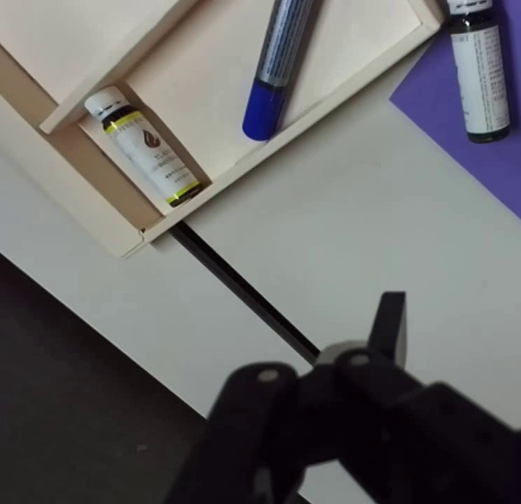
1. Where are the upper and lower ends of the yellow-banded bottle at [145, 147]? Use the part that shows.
[96, 91] and [188, 198]
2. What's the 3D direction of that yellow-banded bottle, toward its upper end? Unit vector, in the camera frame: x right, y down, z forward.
(-0.62, -0.78, -0.09)
